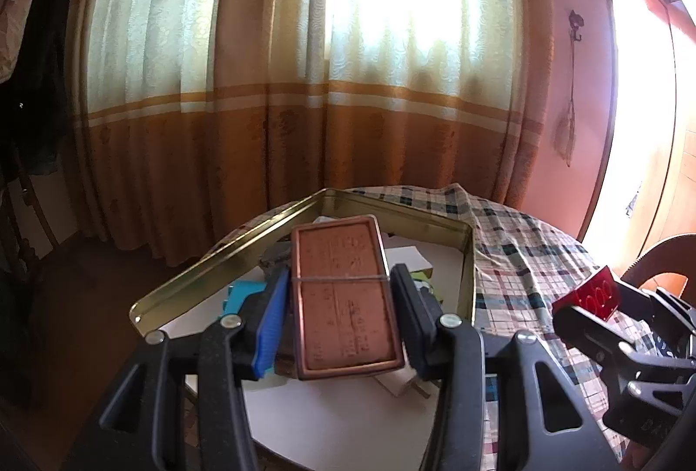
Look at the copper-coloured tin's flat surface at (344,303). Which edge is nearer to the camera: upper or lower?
Lower
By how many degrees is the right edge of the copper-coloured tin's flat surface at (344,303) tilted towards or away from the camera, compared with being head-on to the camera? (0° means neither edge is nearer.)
Towards by 3°
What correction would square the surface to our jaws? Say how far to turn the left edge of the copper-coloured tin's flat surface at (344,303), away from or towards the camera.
Turn it towards the camera by 5°
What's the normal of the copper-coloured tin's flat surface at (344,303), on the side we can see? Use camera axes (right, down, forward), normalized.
(-0.05, -0.57, -0.82)
